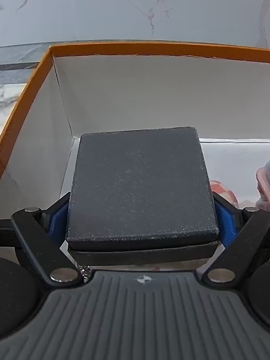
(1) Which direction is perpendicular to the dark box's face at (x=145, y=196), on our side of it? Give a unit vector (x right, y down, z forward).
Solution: (-0.04, -0.58, -0.81)
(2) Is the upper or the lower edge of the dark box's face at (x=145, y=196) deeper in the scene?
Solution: Upper.
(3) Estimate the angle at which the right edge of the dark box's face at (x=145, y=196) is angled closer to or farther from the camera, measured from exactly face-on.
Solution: 1° closer.
